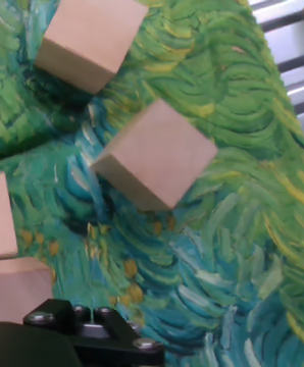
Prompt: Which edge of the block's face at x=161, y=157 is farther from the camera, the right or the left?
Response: Right.

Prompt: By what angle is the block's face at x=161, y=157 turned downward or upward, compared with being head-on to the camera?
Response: 10° up.

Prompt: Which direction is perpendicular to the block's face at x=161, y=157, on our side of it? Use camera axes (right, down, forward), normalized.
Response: [0.37, -0.10, -0.92]

